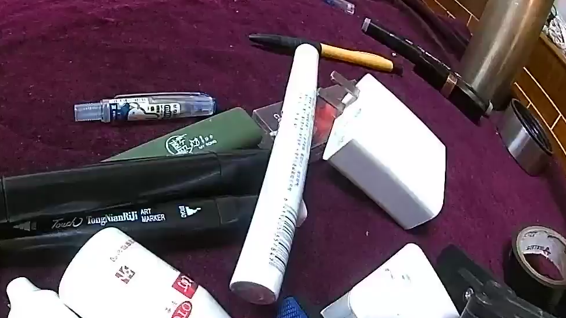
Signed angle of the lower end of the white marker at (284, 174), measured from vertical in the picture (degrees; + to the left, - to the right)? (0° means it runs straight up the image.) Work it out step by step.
Ends: lower (248, 302); upper (306, 43)
Result: 13
